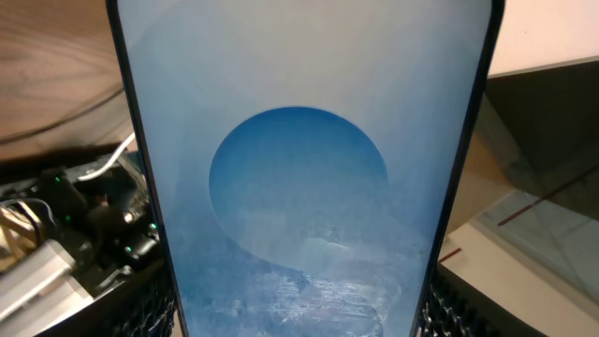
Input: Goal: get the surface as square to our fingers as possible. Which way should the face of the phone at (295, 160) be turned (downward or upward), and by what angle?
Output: turn it downward by 4°
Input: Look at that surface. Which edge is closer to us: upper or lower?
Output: the upper edge
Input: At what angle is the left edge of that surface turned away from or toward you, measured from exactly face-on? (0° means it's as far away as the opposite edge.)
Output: away from me by 3°
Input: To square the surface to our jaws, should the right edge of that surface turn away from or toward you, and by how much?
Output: turn it away from me by 1°
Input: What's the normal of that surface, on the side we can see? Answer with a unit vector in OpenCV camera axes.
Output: [-0.03, 0.38, -0.92]
